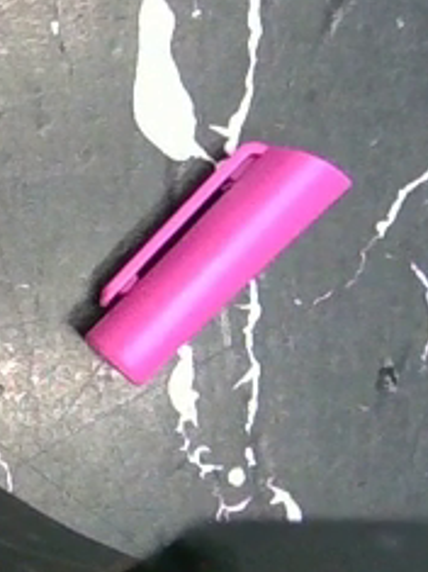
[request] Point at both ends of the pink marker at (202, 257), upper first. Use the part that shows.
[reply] (307, 147) and (105, 358)
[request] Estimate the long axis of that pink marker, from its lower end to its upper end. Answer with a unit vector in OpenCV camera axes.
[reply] [0.66, -0.74, 0.13]
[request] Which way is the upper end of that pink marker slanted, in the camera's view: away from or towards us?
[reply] away from us
